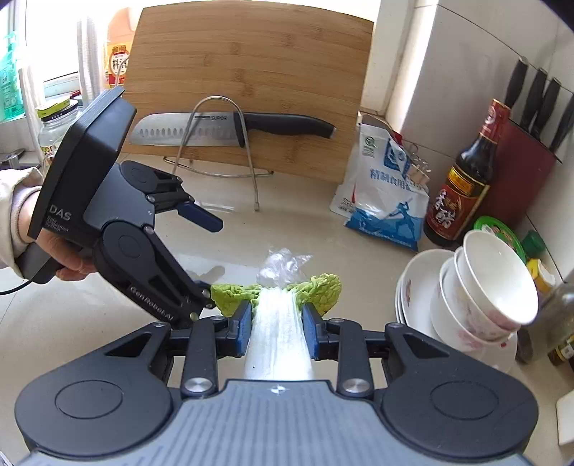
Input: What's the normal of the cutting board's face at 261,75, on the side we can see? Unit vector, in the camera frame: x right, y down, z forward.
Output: x=-0.04, y=0.35, z=-0.93
